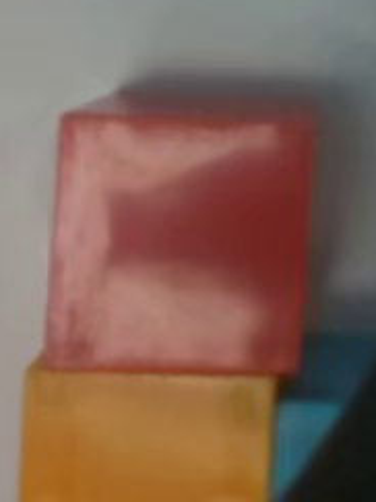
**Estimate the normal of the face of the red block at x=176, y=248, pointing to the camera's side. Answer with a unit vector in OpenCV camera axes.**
x=-0.11, y=0.19, z=-0.97

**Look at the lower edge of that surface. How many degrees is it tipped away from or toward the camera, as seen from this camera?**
11 deg away from the camera

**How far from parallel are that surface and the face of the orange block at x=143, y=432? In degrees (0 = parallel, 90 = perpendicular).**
1 deg

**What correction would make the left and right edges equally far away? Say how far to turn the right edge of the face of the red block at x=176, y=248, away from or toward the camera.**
Turn it 7 deg away from the camera

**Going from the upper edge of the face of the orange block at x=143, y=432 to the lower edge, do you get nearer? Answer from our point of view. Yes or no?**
No

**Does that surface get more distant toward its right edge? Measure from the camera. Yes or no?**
No

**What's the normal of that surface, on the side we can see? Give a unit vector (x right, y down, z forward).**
x=-0.13, y=0.21, z=-0.97

